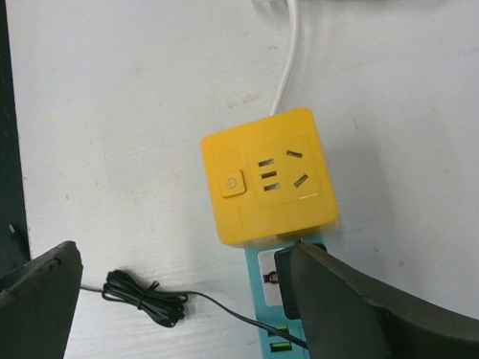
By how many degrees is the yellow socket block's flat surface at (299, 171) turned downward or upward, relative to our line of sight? 14 degrees up
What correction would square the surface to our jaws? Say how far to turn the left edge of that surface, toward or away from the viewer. turn it 18 degrees toward the viewer
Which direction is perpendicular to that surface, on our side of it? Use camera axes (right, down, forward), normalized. x=-0.20, y=-0.23, z=-0.95
